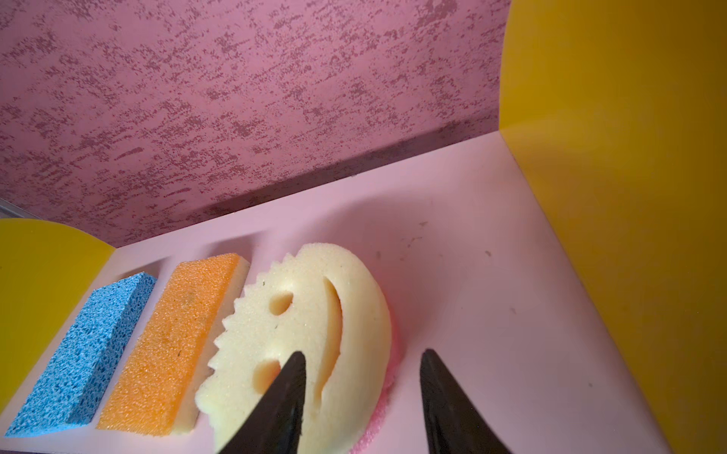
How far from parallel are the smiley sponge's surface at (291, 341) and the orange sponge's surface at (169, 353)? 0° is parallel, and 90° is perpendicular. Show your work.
Normal (right, down, forward): x=-0.36, y=-0.57, z=-0.73
Other normal: x=-0.35, y=-0.57, z=-0.74
Result: 1 deg.

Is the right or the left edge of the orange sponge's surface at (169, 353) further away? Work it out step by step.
Normal (right, down, forward): x=-0.35, y=-0.57, z=-0.74
Result: Left.

